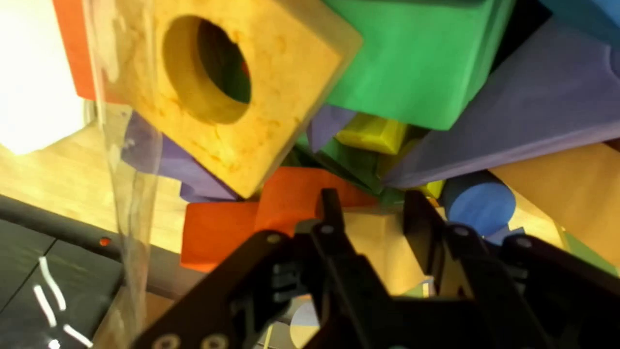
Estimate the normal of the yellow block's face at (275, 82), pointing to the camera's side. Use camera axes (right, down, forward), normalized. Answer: (-0.39, 0.53, -0.75)
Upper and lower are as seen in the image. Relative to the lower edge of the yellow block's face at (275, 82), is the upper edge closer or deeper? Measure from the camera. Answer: Closer
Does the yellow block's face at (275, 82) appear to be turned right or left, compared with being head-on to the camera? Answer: Left
